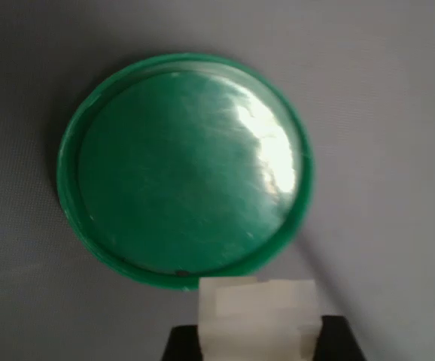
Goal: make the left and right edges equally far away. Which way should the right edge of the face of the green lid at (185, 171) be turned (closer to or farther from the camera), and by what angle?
Turn it 1° closer to the camera
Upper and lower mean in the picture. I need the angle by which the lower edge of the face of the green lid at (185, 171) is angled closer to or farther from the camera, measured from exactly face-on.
19° farther
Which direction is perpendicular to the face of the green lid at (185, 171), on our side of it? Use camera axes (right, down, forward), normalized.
(0.08, 0.35, -0.93)
